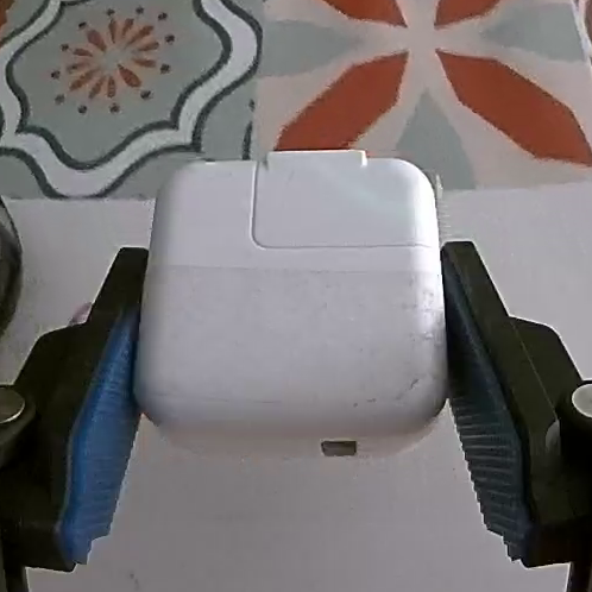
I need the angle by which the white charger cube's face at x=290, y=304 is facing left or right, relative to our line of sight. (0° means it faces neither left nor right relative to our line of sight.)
4 degrees left

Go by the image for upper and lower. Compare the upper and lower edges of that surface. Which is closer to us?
lower

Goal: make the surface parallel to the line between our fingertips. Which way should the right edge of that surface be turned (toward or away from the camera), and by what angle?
turn it 4 degrees away from the camera

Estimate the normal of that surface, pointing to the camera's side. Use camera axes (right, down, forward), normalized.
x=-0.06, y=-0.36, z=-0.93

